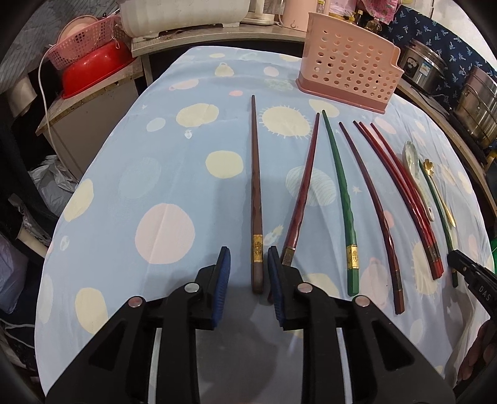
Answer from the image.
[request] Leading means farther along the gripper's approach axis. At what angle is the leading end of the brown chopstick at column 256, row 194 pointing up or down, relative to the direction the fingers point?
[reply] up by 42 degrees
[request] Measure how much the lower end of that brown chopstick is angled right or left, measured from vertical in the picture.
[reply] right by 1 degree
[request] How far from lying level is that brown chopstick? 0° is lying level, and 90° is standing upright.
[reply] 1 degree
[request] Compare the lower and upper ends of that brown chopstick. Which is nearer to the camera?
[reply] lower
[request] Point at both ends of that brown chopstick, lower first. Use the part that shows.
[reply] column 257, row 294 and column 252, row 95
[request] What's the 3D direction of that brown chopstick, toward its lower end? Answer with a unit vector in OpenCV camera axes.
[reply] (0.00, 0.84, -0.54)
